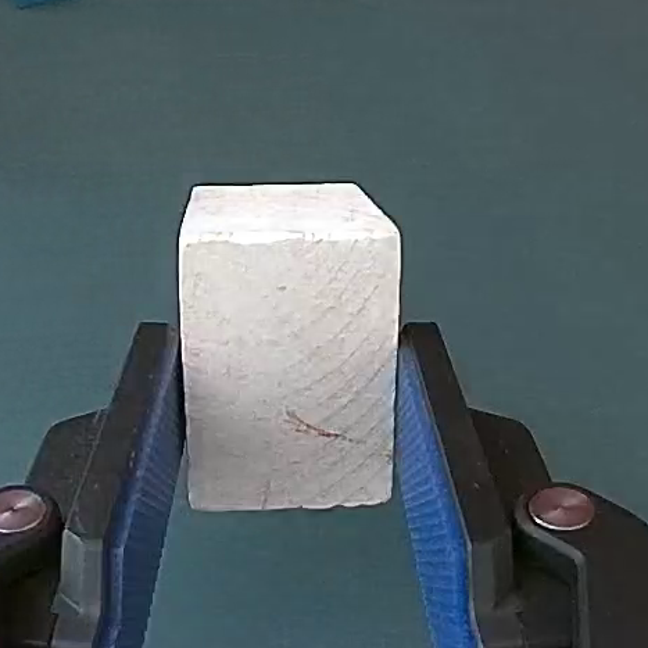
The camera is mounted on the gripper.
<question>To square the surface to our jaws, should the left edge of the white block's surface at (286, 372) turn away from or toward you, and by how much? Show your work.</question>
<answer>Normal (right, down, forward): [0.09, 0.32, -0.94]
Line between the fingertips: [1.00, 0.00, 0.05]
Result: Turn it 3° away from me.</answer>
